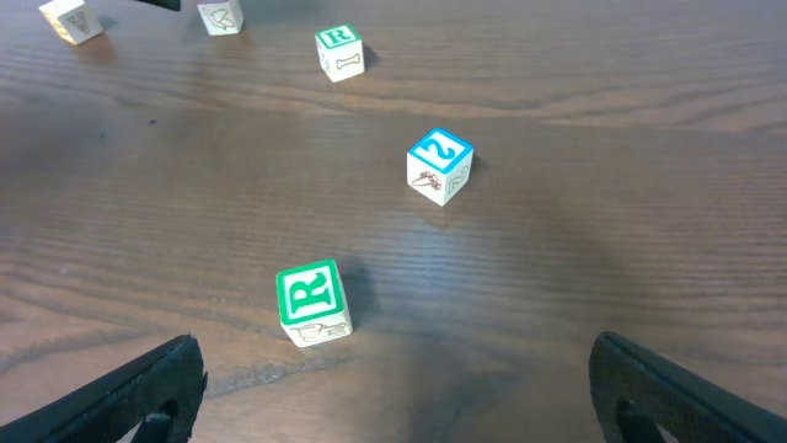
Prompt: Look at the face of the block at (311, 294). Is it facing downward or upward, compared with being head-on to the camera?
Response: upward

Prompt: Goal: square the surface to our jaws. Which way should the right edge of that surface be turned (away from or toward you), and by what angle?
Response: turn it away from me by 3°

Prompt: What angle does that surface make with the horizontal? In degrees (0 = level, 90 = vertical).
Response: 1°

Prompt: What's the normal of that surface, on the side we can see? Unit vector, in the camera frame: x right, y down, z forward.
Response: [-0.05, -0.55, -0.83]

